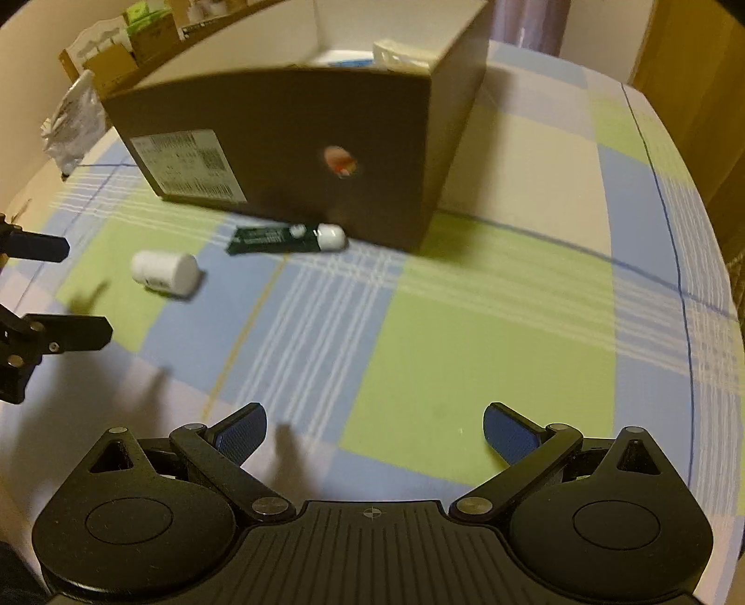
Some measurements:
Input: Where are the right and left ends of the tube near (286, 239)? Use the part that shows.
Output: (348, 238) and (225, 243)
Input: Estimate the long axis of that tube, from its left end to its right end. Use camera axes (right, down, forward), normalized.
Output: (0.99, 0.03, -0.16)
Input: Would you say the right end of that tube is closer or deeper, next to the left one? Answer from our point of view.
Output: closer
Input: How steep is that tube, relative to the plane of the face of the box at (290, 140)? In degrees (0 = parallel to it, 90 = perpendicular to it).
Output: 14 degrees
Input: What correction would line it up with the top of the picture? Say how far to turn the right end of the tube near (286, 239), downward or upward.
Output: turn it 2 degrees down
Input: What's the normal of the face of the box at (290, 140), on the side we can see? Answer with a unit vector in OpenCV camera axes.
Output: (-0.34, 0.82, -0.46)
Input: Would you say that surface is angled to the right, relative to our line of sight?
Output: nope
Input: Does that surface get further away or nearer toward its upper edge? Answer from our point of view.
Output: nearer
